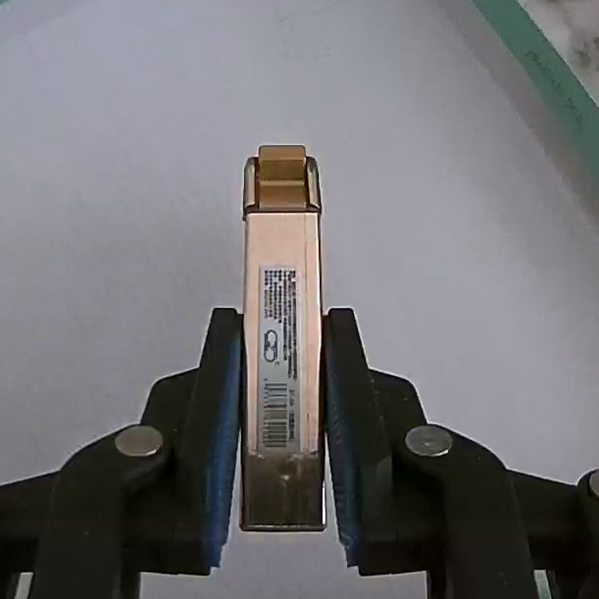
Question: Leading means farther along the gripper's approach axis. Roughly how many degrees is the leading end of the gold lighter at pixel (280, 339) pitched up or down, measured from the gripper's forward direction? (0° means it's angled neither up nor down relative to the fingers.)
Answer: 44 deg up.

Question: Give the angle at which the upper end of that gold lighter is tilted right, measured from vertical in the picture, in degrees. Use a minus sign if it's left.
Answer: 0

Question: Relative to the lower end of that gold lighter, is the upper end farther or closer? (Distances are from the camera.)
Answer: Farther.

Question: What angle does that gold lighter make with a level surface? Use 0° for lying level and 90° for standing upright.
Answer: 6 deg.

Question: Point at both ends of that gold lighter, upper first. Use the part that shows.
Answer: (279, 146) and (282, 530)

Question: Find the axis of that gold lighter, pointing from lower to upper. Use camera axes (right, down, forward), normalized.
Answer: (-0.02, -0.95, 0.32)

